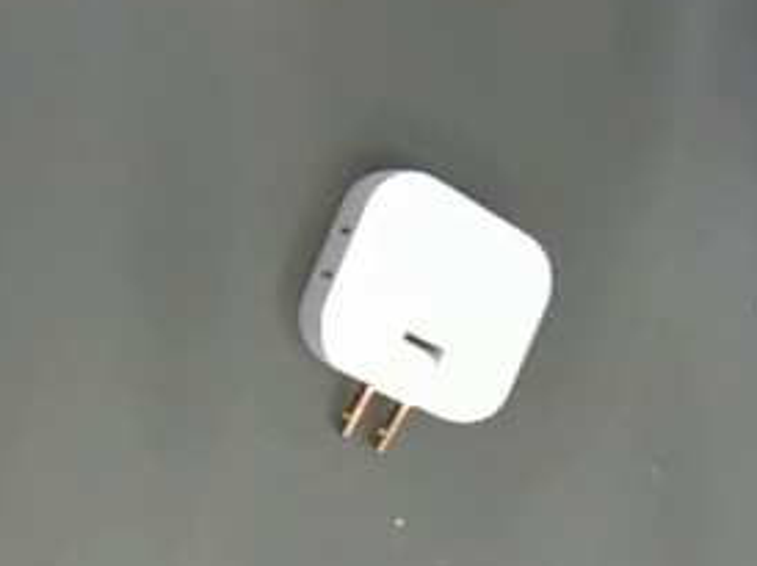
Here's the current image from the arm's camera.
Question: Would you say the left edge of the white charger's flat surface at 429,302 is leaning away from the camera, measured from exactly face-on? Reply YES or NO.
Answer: NO

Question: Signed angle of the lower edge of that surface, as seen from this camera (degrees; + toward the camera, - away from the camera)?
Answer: -9

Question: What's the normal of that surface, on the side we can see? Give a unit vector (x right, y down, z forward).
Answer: (0.45, 0.11, -0.89)

